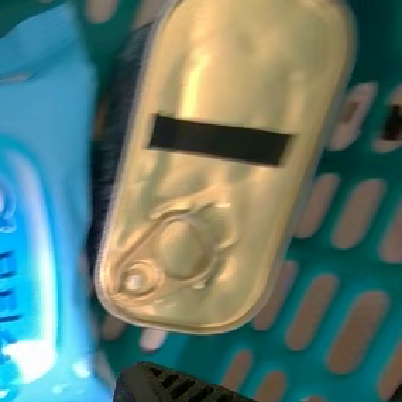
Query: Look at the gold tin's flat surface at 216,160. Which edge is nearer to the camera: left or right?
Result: left
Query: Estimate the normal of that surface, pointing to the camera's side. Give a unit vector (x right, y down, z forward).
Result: [0.38, 0.11, -0.92]
